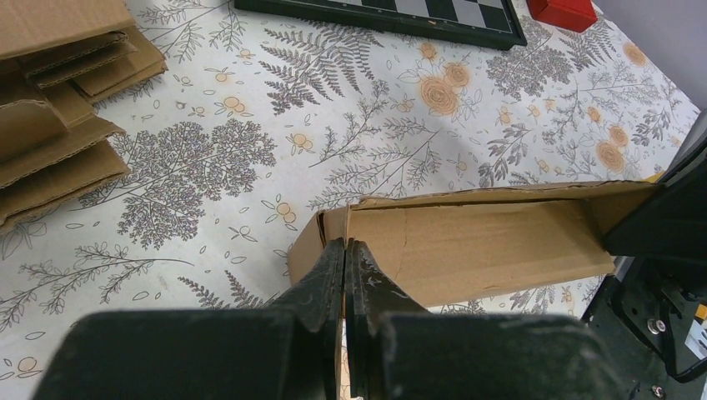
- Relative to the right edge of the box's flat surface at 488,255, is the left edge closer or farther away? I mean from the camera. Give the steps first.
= Normal (right, down, forward): x=0.32, y=-0.11, z=-0.94
Result: Closer.
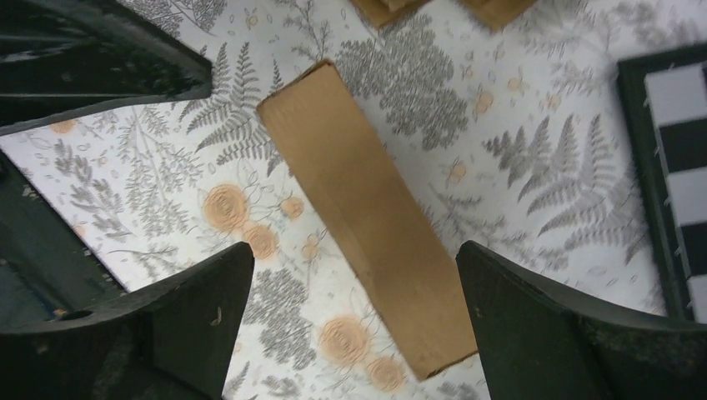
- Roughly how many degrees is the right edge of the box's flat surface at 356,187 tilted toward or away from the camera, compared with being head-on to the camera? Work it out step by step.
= Normal (right, down, forward): x=-0.10, y=-0.06, z=-0.99
Result: 5 degrees toward the camera.
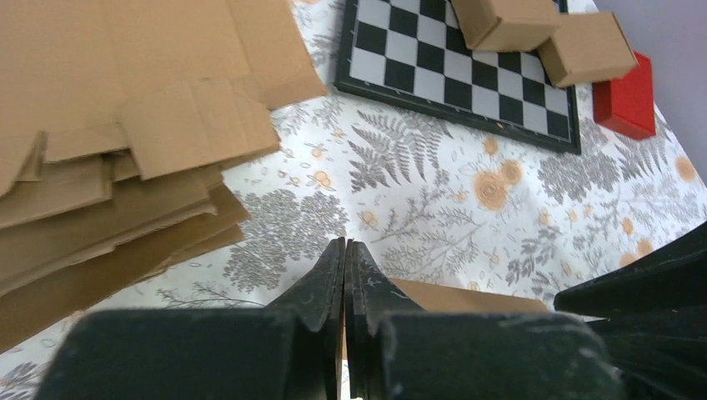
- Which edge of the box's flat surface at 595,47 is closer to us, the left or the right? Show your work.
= Normal (right, down, forward): x=0.30, y=-0.24, z=-0.93
Result: The left edge.
